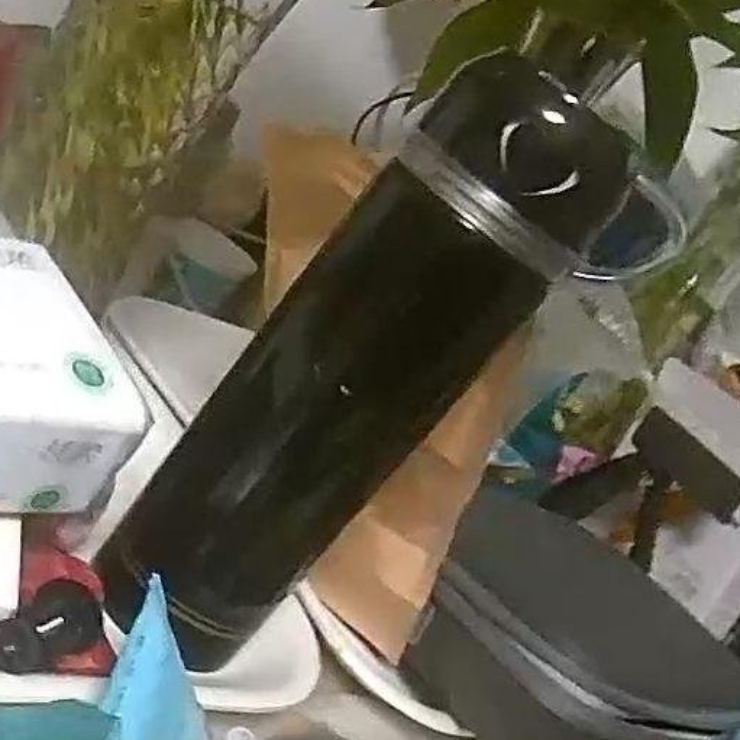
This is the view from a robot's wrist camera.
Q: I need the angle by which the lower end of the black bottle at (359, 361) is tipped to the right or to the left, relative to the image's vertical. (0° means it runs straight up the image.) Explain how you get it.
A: Ends: lower (145, 641); upper (566, 88)
Result: 37 degrees to the left.
